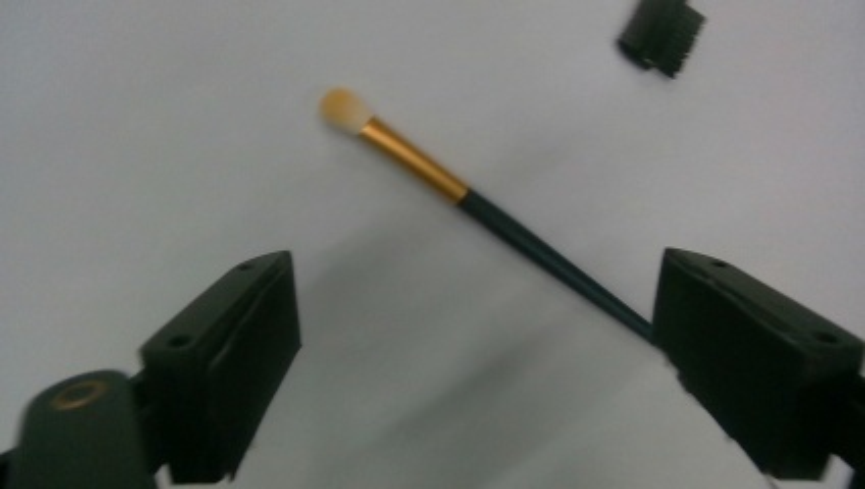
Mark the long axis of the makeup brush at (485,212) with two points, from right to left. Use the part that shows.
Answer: (651,336) and (325,94)
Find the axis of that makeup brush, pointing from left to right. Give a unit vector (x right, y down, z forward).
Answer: [0.79, 0.55, 0.26]
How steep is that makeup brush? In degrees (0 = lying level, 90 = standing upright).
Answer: 1 deg
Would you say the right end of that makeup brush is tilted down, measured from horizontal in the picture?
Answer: Yes
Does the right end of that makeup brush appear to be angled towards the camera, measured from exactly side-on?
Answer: No
